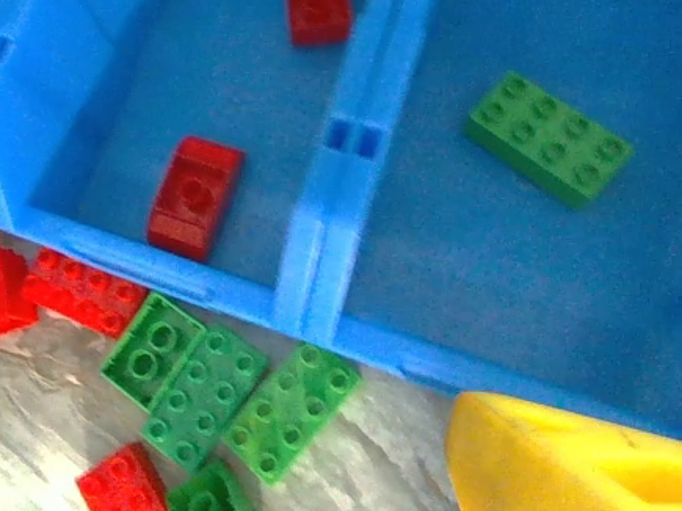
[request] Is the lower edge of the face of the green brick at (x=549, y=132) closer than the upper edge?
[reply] Yep.
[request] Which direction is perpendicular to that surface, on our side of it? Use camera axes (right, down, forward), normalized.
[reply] [0.00, -0.15, -0.99]
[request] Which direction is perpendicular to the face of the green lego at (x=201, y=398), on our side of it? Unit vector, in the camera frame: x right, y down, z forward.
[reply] [0.01, -0.20, -0.98]
